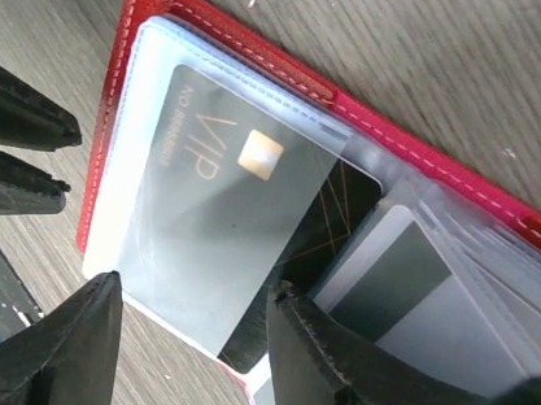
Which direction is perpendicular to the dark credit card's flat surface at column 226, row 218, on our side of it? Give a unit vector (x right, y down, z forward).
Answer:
[-0.43, 0.44, -0.79]
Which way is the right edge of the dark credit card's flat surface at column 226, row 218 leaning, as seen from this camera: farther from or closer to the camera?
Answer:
Closer to the camera
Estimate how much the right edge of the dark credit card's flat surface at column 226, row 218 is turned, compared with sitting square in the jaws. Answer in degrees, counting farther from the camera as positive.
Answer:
-31
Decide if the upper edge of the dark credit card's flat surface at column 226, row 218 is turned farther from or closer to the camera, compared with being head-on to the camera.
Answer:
Closer to the camera
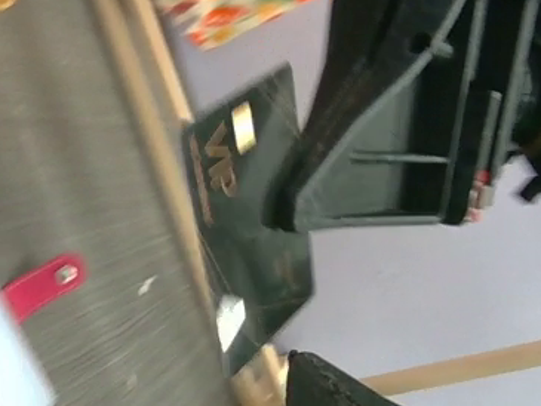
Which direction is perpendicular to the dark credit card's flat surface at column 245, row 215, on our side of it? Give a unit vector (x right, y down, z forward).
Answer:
[0.81, 0.09, -0.58]
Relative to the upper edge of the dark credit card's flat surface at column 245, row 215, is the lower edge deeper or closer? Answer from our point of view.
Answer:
Deeper
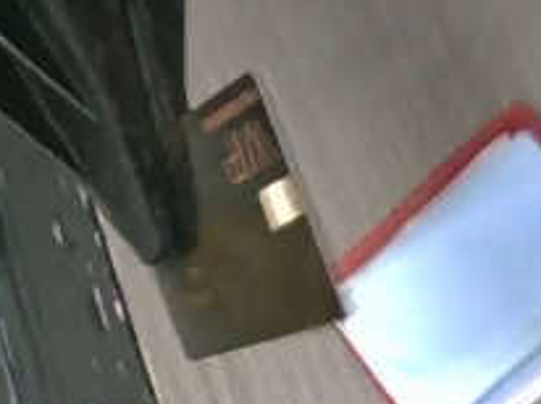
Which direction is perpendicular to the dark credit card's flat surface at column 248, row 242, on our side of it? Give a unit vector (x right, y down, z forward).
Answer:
[-0.78, 0.30, -0.55]
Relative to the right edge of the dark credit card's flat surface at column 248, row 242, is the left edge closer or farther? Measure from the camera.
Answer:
Farther
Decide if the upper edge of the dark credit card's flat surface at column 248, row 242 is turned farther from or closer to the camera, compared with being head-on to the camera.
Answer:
Closer to the camera
